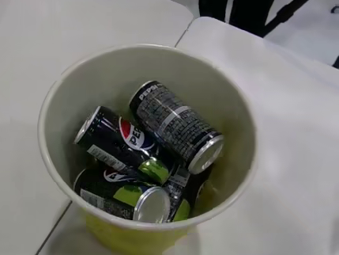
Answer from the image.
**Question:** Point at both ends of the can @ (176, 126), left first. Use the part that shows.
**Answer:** (136, 91) and (215, 160)

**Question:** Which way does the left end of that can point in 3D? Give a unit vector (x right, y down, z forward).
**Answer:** (-0.67, -0.60, 0.44)

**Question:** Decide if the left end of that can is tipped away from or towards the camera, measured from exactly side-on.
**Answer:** away

